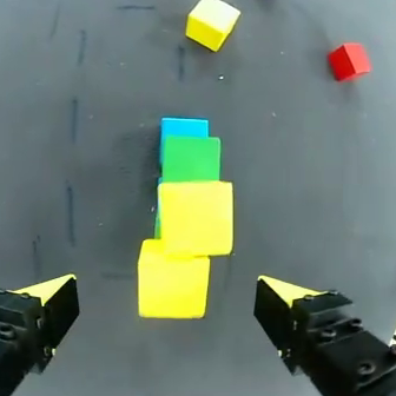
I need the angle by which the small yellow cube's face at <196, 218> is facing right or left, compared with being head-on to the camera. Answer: Right by 6°
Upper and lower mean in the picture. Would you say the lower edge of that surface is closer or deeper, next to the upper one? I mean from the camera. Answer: Deeper
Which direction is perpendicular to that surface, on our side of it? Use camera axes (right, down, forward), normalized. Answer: (0.10, 0.07, -0.99)
